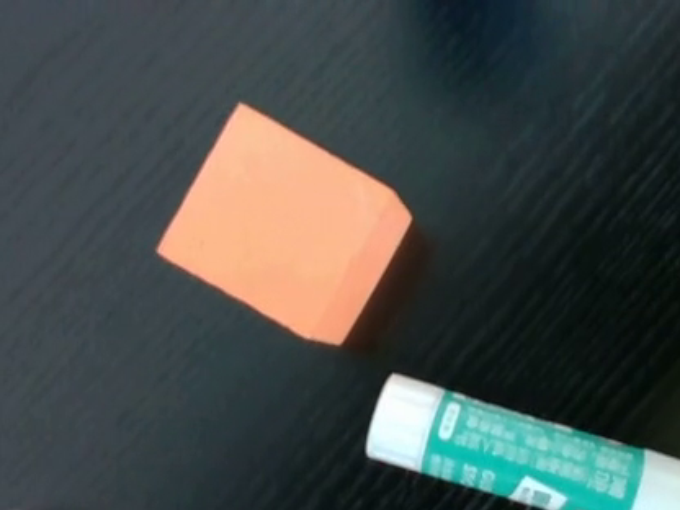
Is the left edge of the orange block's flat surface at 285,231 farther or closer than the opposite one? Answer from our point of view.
farther
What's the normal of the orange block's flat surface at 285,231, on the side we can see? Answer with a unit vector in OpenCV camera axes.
[-0.22, -0.19, -0.96]
